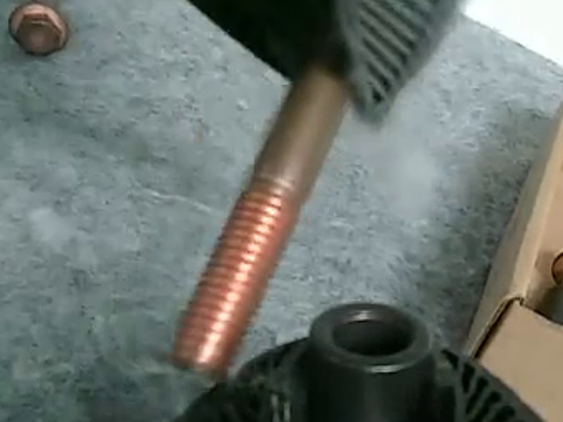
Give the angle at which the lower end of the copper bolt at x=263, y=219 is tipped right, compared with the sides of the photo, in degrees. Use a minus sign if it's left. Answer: -26
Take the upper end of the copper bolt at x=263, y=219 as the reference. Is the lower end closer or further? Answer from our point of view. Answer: closer
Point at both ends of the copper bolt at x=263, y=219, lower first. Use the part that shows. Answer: x=191, y=369 and x=332, y=74
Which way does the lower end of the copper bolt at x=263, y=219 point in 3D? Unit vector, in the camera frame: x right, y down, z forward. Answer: x=-0.40, y=0.87, z=-0.29
